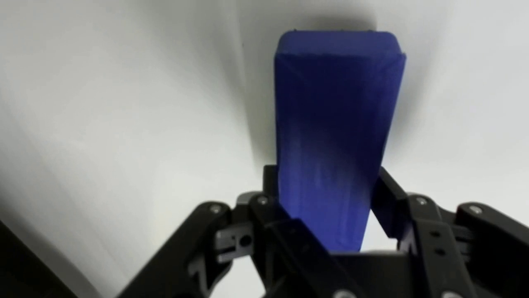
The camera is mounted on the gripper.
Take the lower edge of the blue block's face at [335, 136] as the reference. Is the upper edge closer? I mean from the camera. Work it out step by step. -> Normal (right, down, forward): [-0.13, 0.54, -0.83]
Result: Yes
